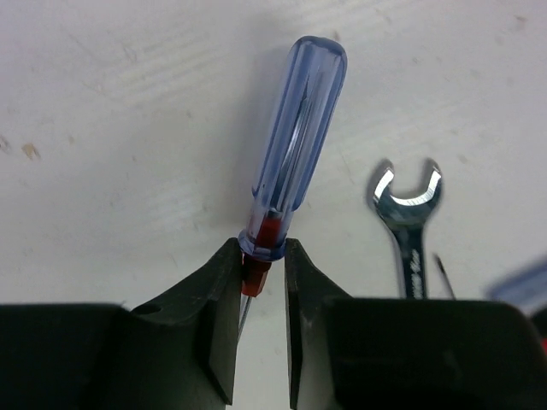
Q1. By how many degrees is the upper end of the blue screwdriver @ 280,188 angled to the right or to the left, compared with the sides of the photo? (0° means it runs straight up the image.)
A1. 18° to the right

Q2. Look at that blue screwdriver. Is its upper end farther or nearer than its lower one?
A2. nearer

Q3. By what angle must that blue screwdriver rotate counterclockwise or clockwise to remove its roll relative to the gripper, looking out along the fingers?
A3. turn it 19° counterclockwise

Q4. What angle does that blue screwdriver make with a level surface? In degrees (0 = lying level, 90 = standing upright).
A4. 0°

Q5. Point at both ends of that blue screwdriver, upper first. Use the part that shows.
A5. 327,39 and 234,330

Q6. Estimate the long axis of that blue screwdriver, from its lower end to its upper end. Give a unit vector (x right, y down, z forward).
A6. x=0.28, y=-0.88, z=-0.38

